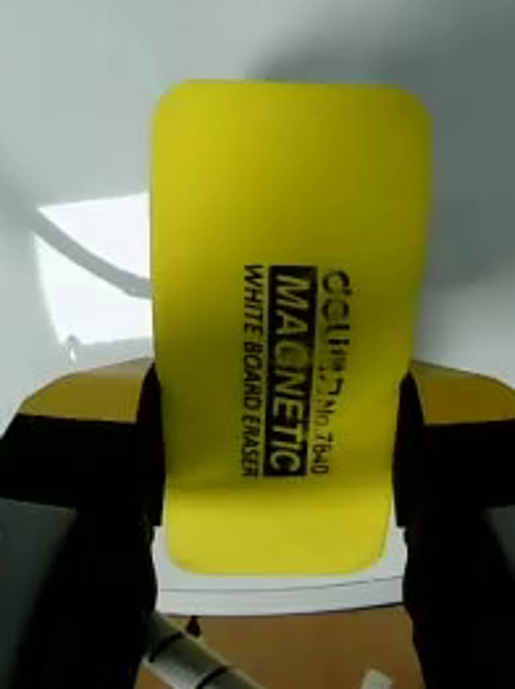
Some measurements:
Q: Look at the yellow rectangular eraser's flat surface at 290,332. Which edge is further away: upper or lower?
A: Lower
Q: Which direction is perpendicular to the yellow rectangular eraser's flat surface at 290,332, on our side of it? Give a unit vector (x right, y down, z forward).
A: [-0.01, 0.39, -0.92]
